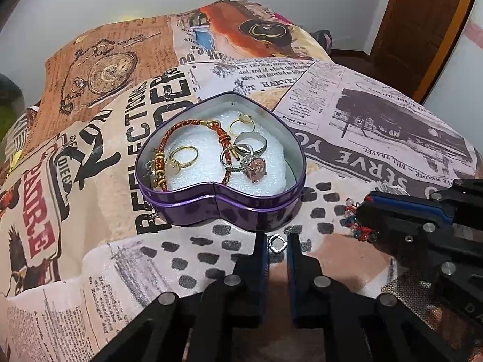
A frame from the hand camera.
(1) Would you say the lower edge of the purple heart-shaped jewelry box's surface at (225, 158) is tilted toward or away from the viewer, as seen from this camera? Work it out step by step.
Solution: Normal (right, down, forward): [-0.01, -0.62, -0.78]
Result: Toward the viewer
